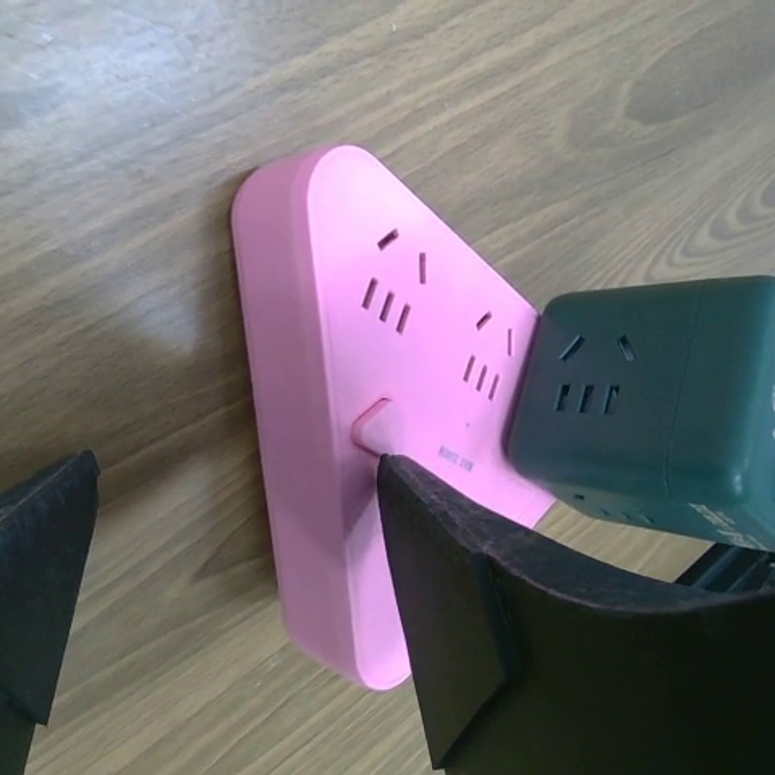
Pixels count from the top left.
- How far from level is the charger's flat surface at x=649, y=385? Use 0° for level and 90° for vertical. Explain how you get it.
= Normal (right, down, forward): x=-0.64, y=-0.37, z=-0.68
Up: x=0.64, y=0.24, z=-0.73
Result: 89 degrees
